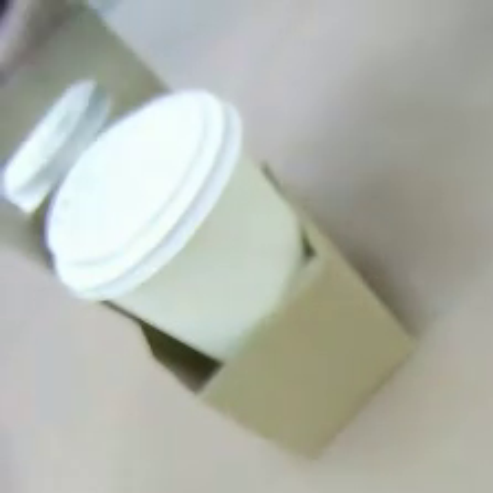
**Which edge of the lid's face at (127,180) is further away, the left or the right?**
Left

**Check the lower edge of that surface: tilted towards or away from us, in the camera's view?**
Towards

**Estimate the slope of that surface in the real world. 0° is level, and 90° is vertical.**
9 degrees

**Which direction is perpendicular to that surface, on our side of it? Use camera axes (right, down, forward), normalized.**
(-0.46, -0.55, -0.70)

